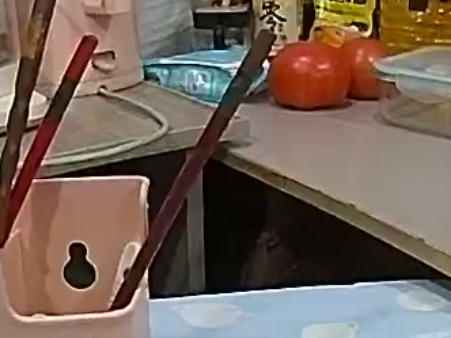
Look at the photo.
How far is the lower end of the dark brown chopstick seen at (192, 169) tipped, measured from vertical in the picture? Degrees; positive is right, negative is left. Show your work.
Ends: lower (114, 312); upper (272, 29)
Result: -29

